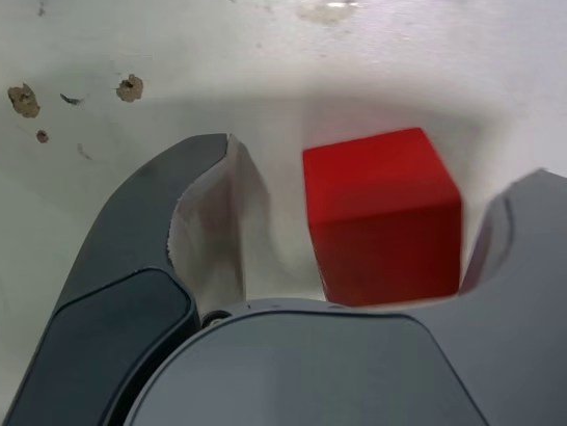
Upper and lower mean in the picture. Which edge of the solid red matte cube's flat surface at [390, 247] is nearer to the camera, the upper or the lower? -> The upper edge
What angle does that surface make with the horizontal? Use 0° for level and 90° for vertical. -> 5°
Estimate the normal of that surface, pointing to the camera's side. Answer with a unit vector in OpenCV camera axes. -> (0.03, 0.57, -0.82)
